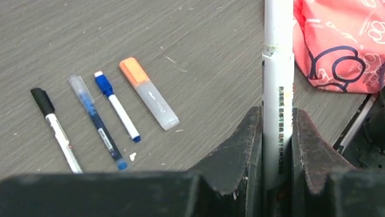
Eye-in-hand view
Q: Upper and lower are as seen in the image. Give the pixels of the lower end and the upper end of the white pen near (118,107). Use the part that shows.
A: (139,141) and (96,72)
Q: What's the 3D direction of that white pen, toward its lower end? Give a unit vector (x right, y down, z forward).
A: [0.53, 0.79, -0.30]
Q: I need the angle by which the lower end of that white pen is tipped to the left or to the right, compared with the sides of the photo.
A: Right by 32°
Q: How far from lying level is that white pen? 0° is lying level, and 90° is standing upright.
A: 2°
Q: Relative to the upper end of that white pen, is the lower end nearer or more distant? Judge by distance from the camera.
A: Nearer
